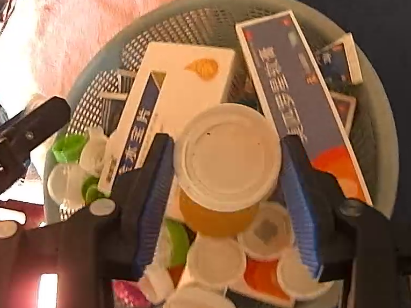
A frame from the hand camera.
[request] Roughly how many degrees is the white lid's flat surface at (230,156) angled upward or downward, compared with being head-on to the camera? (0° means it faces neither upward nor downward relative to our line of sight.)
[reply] 11° up
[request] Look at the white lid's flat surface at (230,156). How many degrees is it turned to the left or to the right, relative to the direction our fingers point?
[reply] 3° left
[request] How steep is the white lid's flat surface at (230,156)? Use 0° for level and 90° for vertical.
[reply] 15°
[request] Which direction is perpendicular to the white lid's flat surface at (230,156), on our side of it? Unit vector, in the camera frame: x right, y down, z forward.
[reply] [-0.08, -0.20, -0.98]
